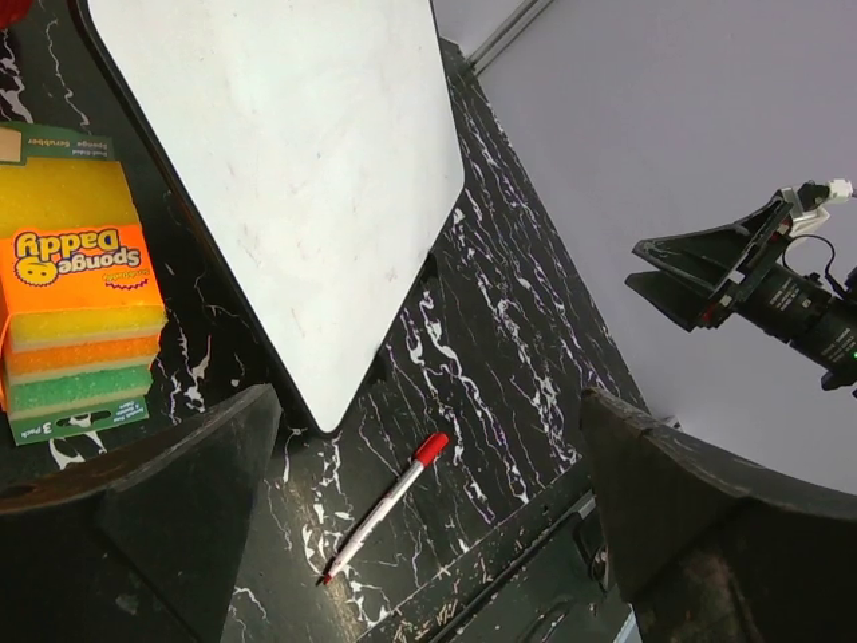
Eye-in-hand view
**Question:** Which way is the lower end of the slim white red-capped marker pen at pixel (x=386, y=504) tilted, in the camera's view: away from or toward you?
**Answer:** toward

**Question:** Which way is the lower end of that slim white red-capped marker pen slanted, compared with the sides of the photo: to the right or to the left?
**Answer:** left

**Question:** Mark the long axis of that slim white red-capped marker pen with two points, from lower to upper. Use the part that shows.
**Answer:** (x=323, y=582) and (x=444, y=434)

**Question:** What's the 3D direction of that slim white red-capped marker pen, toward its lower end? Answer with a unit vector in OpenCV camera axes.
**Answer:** x=-0.51, y=0.44, z=-0.74

